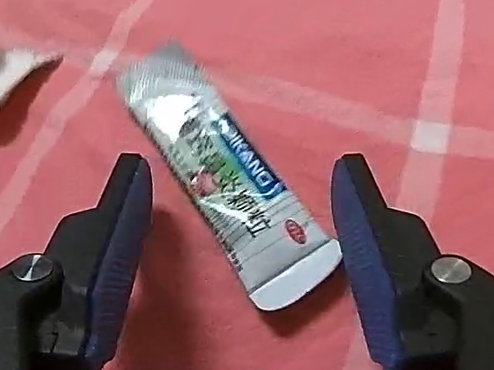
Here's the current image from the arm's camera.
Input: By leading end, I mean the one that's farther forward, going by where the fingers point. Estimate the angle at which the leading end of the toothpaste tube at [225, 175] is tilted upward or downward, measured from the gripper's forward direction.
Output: Upward by 25 degrees.
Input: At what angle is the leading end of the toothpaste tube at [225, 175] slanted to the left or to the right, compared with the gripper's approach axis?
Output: To the left by 32 degrees.
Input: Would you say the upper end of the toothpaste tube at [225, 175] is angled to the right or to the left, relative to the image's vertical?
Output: To the left.
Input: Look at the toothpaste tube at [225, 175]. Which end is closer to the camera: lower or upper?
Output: The lower end.
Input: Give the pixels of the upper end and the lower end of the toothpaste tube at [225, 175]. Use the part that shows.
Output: [146, 56] and [309, 291]
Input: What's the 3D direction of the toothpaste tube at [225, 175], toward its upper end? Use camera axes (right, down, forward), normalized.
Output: (-0.51, -0.72, 0.47)
